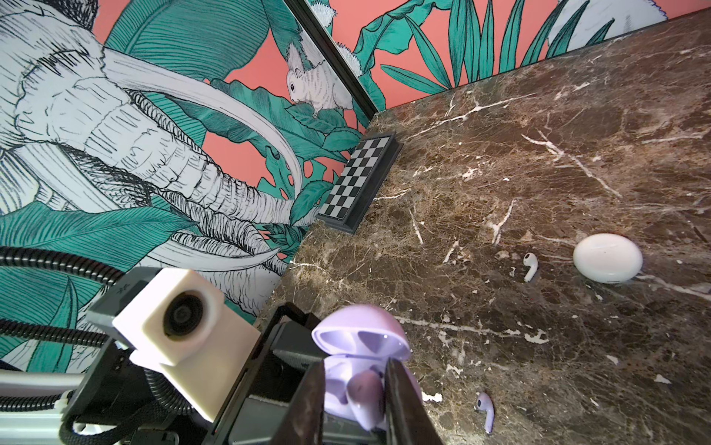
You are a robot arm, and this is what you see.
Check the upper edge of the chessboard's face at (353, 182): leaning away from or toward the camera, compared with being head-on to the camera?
Away from the camera.
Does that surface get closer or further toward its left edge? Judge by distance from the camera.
Further.
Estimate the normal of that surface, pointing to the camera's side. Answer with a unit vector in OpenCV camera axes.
[-0.61, -0.53, -0.59]
